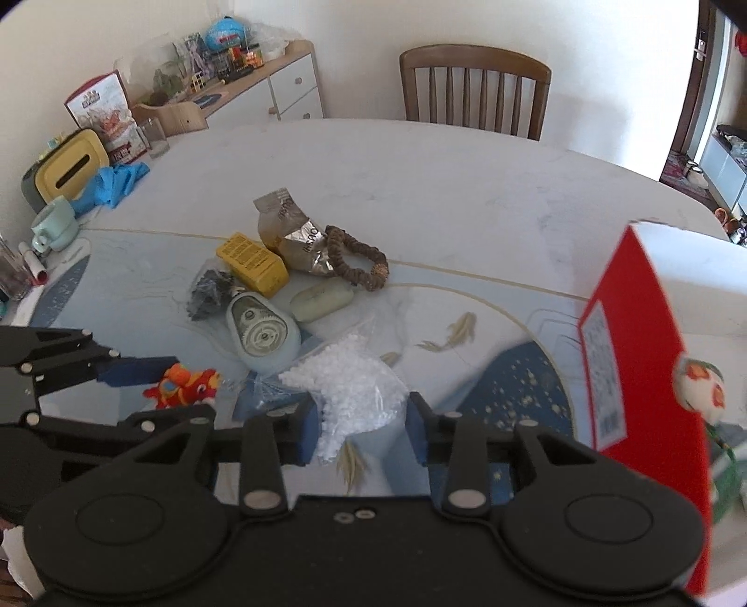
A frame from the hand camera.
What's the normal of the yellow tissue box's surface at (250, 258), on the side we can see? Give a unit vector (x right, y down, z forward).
(-0.11, -0.59, -0.80)
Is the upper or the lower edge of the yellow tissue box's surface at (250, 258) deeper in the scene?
upper
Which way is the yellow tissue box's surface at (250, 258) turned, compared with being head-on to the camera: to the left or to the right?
left
